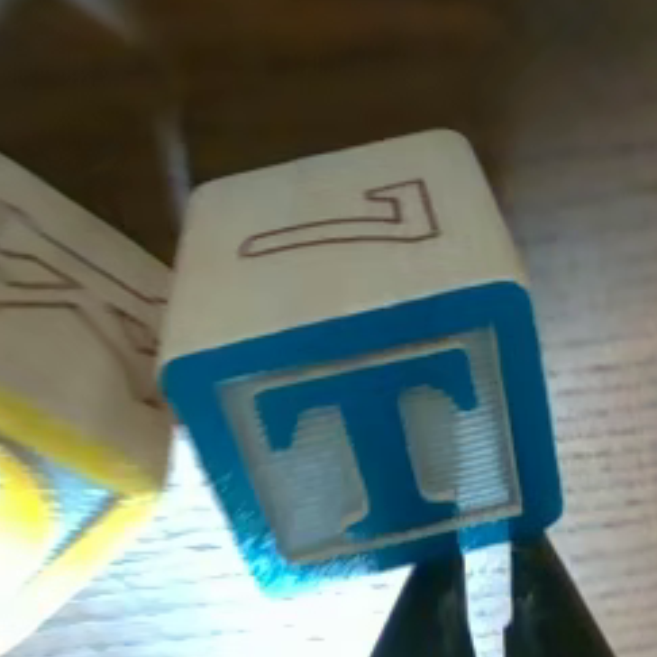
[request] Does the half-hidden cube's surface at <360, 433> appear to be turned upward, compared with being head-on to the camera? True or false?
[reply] False.
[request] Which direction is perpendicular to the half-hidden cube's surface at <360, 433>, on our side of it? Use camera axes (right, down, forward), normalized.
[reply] [0.04, 0.51, -0.86]
